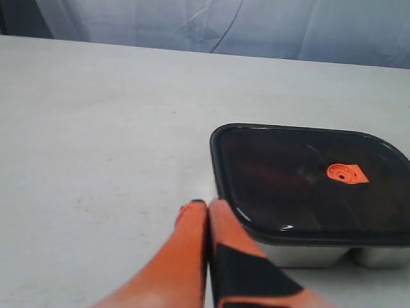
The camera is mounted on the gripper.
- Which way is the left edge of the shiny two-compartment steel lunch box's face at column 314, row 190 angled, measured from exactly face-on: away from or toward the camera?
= toward the camera
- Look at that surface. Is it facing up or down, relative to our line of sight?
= up
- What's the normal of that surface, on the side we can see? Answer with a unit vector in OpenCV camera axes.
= (0.16, -0.78, -0.61)
